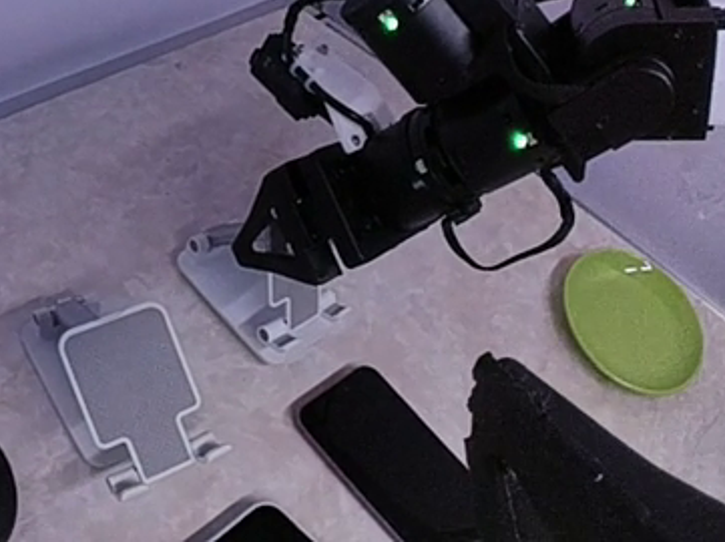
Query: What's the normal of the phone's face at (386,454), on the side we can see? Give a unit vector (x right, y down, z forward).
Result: x=0.31, y=-0.57, z=-0.76
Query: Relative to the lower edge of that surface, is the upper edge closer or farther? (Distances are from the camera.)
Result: Farther
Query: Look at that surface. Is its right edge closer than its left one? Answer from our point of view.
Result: No
